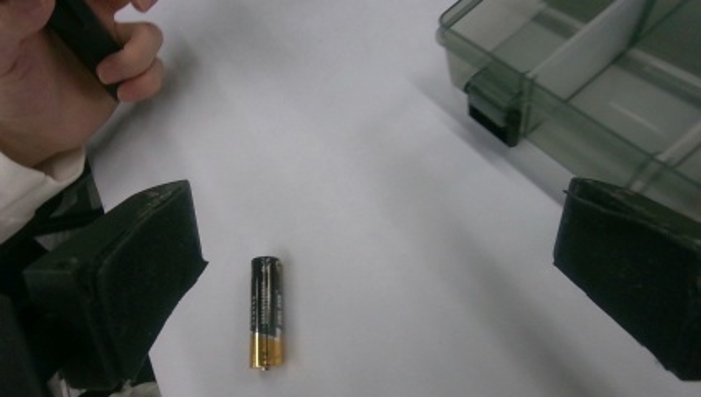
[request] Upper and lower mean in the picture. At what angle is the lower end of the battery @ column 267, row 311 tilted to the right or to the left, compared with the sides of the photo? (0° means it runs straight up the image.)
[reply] 0°
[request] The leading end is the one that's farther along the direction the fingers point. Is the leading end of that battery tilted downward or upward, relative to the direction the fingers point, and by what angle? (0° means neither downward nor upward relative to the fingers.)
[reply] 49° upward
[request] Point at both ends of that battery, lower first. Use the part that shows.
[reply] column 267, row 369 and column 267, row 256
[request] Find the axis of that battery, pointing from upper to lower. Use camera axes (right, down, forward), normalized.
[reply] [0.09, 0.92, -0.38]
